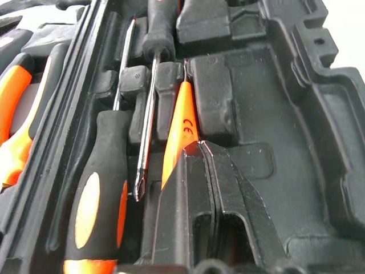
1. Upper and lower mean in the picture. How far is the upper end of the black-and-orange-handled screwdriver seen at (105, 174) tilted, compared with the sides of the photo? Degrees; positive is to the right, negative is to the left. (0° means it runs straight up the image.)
11
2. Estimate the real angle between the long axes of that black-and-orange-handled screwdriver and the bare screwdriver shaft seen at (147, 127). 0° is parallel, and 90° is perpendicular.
4°.
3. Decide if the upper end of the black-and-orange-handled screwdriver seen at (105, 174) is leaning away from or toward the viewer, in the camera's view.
Away from the viewer.
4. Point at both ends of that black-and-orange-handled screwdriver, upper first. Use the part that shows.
(121, 88) and (87, 273)
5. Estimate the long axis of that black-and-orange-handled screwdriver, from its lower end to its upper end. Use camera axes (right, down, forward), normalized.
(0.01, -0.86, 0.51)
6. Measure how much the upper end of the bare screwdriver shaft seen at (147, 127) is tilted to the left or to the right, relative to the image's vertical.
7° to the right.
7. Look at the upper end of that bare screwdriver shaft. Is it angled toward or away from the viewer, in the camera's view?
Away from the viewer.
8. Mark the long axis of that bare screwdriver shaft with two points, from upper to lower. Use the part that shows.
(157, 52) and (138, 201)
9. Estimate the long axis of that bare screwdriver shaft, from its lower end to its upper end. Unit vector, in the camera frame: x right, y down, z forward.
(0.04, -0.89, 0.44)
